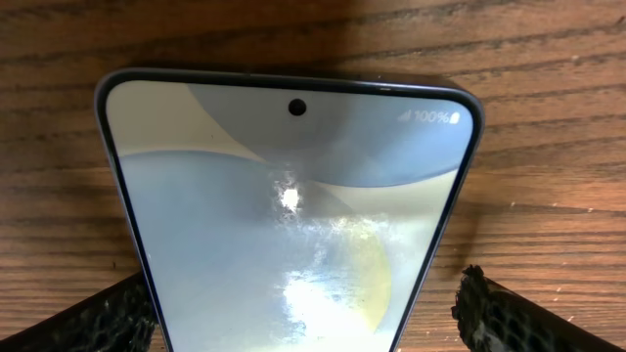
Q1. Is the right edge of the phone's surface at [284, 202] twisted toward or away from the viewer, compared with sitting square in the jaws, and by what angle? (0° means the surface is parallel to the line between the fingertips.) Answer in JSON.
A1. {"direction": "away", "degrees": 3}

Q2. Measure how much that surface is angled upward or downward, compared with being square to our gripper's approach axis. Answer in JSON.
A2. {"direction": "down", "degrees": 5}

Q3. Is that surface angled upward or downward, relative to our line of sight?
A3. down

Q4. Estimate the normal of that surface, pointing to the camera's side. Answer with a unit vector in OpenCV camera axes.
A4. [0.05, 0.52, -0.86]

